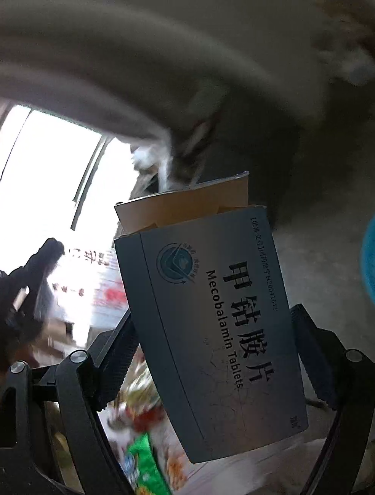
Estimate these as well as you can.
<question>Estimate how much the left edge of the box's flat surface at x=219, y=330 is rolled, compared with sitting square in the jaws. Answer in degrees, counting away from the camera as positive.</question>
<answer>-5</answer>
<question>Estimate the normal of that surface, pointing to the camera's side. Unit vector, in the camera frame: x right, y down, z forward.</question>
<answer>x=-0.05, y=-0.15, z=-0.99</answer>
